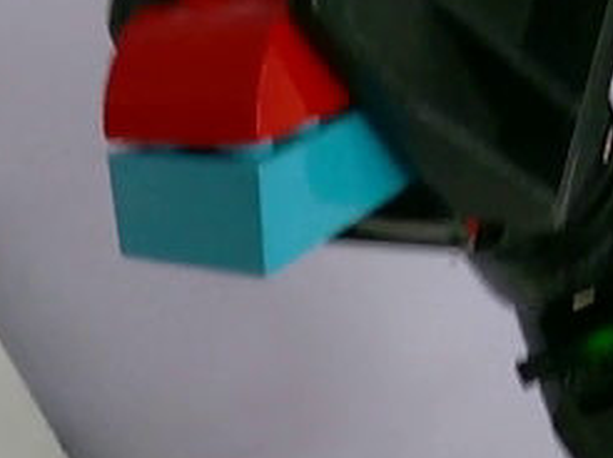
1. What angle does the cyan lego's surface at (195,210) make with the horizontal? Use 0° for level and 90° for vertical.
70 degrees
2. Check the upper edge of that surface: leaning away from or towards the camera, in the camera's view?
towards
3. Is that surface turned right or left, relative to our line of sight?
left
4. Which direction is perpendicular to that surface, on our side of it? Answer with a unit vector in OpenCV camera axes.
(-0.42, 0.29, -0.86)
